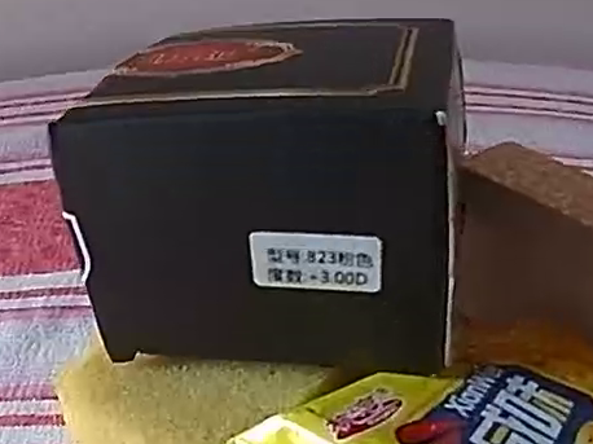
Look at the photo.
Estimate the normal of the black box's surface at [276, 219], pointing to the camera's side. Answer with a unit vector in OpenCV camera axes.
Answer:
x=-0.07, y=0.47, z=-0.88
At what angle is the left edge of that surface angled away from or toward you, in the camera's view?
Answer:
away by 6 degrees
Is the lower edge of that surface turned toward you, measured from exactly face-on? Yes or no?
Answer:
no
